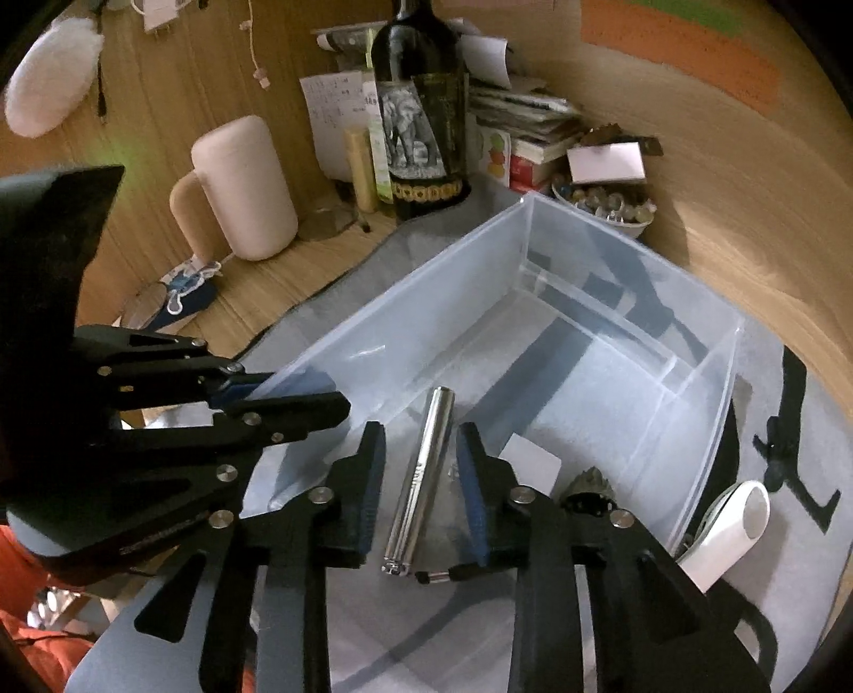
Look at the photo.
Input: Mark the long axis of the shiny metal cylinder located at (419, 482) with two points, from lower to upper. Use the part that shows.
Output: (393, 575) and (445, 387)
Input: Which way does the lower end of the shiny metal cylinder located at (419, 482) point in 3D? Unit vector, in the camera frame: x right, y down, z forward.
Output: [-0.24, 0.81, -0.53]
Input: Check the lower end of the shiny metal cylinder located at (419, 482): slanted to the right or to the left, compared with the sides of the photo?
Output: Left
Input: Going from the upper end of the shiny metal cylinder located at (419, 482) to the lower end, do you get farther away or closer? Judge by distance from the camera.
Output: Closer
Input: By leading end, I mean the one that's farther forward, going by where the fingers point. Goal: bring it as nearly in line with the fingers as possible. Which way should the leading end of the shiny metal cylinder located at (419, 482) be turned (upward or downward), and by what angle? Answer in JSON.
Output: {"turn": "down", "degrees": 44}
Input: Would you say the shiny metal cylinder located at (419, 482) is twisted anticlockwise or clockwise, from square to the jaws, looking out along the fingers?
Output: Clockwise
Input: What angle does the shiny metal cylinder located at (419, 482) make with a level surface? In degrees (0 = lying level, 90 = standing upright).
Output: 3 degrees
